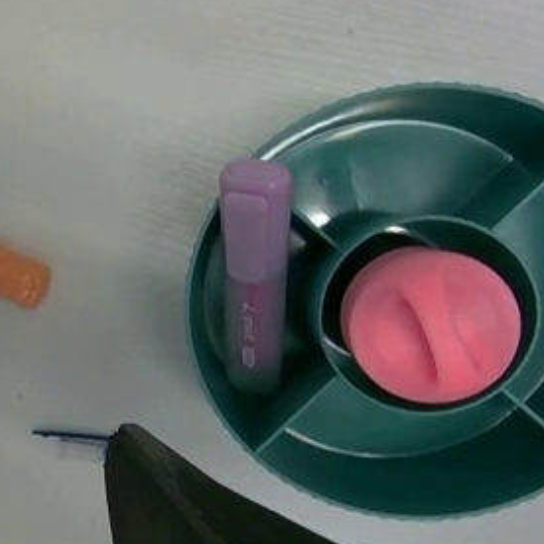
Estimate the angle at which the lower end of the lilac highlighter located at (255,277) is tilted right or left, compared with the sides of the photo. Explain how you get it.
Ends: lower (254,394); upper (257,157)
Result: Left by 1°.
